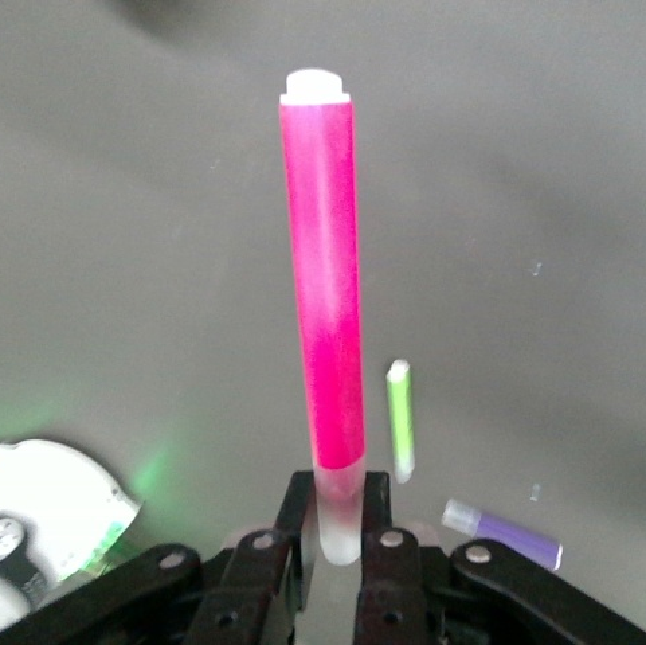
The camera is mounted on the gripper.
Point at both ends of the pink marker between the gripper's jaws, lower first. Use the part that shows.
(345, 563) and (314, 70)
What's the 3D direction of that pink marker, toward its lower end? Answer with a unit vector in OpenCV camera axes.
(0.06, 0.91, 0.40)
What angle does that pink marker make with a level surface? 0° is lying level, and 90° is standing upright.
10 degrees
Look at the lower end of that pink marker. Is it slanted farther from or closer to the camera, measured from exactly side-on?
farther
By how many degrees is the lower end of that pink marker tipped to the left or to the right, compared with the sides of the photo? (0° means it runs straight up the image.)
right by 4 degrees
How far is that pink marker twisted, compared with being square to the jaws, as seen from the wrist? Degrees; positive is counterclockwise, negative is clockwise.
0
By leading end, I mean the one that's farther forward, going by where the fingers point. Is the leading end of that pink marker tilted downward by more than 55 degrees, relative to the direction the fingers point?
yes
